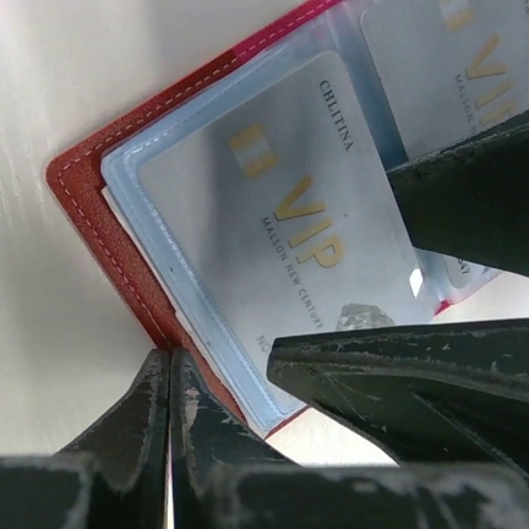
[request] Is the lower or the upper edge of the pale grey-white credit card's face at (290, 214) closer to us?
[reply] the upper edge
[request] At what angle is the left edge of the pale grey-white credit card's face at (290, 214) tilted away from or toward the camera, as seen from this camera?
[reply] toward the camera by 20°
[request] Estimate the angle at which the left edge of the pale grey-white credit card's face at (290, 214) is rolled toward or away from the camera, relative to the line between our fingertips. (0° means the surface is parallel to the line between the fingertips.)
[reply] toward the camera by 8°
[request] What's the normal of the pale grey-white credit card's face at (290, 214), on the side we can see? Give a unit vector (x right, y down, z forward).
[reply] [0.29, 0.26, -0.92]
